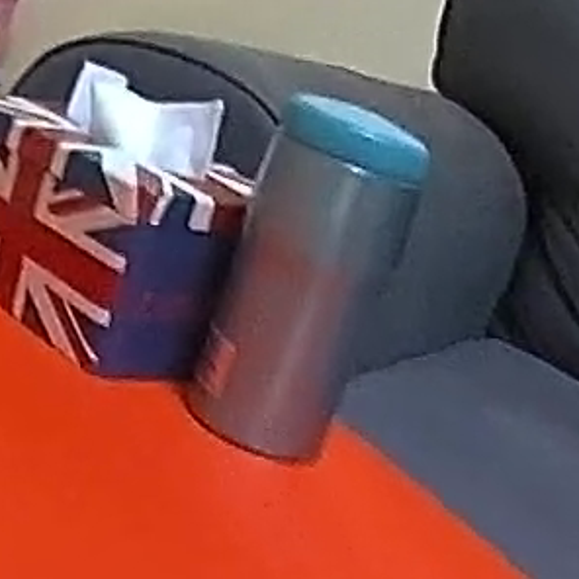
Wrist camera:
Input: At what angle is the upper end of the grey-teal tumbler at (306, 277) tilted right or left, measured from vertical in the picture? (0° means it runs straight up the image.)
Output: 21 degrees right
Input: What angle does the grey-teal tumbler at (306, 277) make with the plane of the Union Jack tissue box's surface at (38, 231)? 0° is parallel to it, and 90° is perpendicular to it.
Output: 2 degrees
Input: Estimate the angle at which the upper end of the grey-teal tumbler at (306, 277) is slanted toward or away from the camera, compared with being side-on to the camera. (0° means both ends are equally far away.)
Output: 13 degrees toward
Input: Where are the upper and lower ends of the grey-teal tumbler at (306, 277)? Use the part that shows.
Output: (369, 110) and (239, 445)
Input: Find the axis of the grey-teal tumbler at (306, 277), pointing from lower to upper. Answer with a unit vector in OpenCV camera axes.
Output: x=0.36, y=-0.90, z=-0.23
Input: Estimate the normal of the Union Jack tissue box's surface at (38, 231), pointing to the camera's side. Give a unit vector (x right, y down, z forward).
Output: x=-0.68, y=-0.06, z=-0.73
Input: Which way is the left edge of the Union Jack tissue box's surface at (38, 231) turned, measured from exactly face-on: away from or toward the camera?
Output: away
